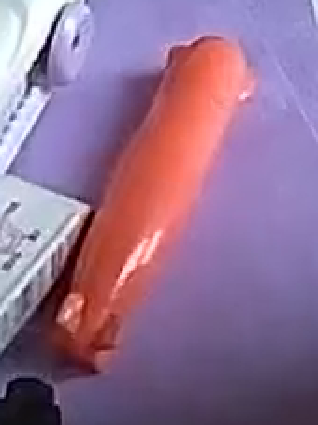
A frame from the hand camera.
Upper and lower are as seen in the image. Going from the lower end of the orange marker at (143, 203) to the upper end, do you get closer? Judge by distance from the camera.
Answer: no
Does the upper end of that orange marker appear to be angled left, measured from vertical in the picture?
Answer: no
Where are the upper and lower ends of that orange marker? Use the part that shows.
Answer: (230, 38) and (58, 370)
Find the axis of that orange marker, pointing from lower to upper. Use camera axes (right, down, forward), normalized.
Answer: x=0.36, y=-0.72, z=0.59
